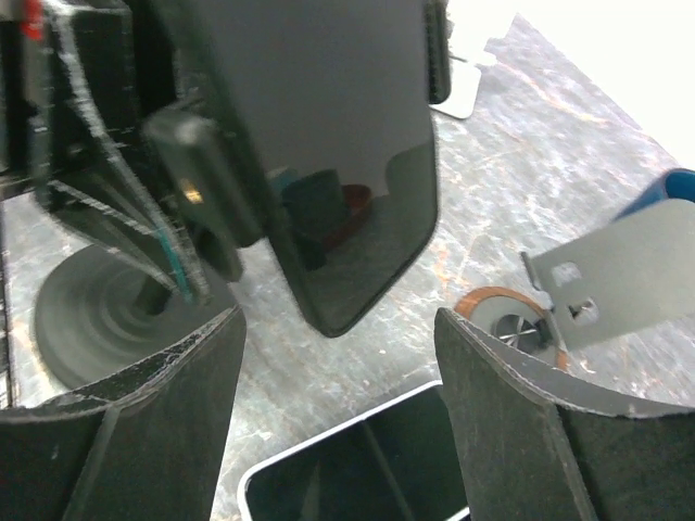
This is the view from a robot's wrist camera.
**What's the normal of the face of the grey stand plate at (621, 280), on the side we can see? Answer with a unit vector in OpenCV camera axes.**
[-0.67, -0.36, -0.65]

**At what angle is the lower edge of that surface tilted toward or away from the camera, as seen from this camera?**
19 degrees toward the camera.

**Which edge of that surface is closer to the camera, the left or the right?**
The right edge.

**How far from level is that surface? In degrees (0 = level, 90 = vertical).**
54 degrees.

